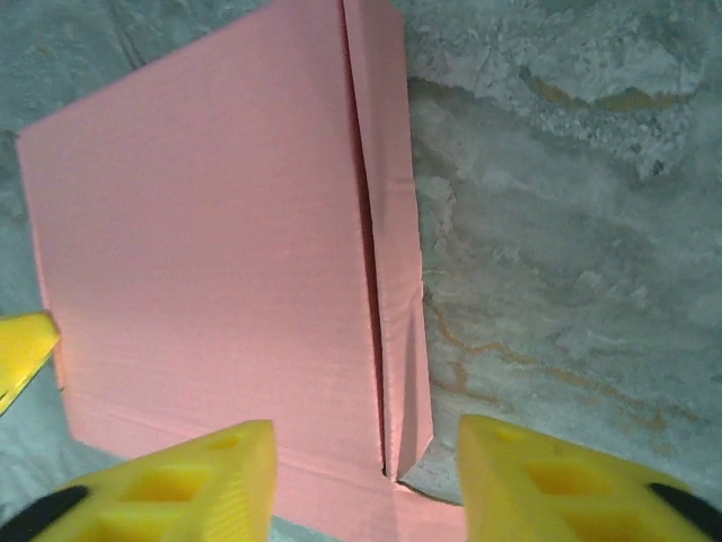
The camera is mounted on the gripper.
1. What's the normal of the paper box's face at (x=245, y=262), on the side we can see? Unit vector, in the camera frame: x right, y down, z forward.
x=-0.54, y=0.15, z=-0.83
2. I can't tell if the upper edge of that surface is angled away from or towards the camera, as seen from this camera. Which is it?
towards the camera
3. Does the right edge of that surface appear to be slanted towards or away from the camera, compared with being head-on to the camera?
towards the camera
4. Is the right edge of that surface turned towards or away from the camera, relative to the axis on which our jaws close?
towards the camera
